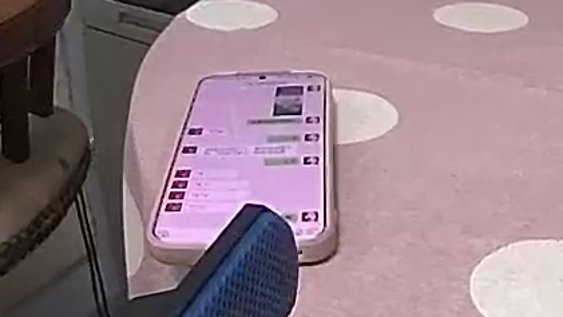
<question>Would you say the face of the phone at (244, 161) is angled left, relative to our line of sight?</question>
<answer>Yes.</answer>
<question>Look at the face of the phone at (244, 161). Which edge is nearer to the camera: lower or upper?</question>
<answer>Lower.</answer>
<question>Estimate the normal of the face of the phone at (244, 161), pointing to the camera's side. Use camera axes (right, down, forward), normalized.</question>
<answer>[-0.07, -0.87, -0.49]</answer>
